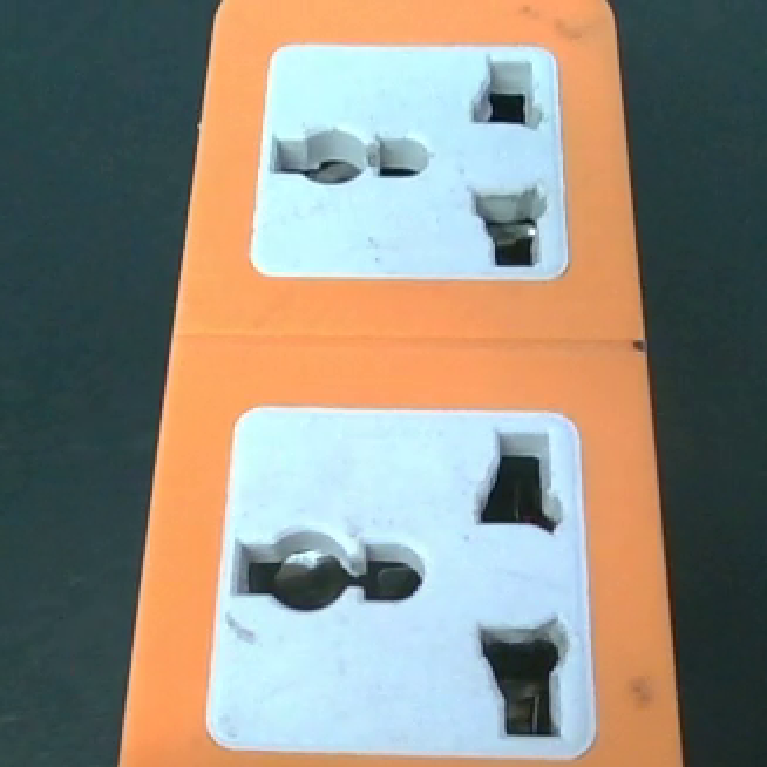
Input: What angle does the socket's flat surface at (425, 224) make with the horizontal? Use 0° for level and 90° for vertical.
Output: 9 deg.
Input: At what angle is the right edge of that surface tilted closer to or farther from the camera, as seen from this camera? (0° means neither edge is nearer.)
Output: Farther from the camera by 2 deg.
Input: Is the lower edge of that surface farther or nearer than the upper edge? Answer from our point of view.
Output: Nearer.
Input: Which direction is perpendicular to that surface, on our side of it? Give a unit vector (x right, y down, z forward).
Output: (-0.01, -0.51, -0.86)
